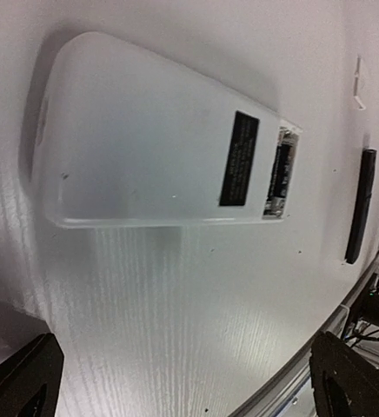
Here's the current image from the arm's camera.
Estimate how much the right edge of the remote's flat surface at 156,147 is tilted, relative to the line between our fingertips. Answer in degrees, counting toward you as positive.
-41
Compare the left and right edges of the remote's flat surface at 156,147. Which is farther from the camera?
right
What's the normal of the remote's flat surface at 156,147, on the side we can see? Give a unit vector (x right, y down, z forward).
[0.67, 0.24, -0.71]
